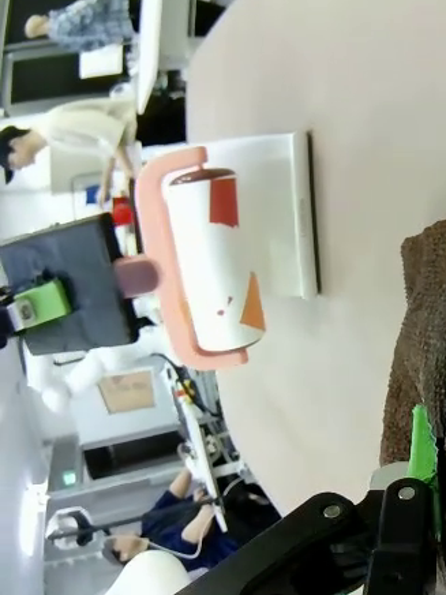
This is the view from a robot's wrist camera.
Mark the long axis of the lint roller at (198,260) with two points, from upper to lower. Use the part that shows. (177,151) and (227,367)
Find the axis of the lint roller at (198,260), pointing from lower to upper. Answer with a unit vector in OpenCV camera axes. [-0.24, -0.94, -0.25]
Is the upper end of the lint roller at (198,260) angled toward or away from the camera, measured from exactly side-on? Toward.
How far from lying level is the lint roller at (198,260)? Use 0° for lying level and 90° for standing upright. 8°.
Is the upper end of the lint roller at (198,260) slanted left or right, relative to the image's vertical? Left.
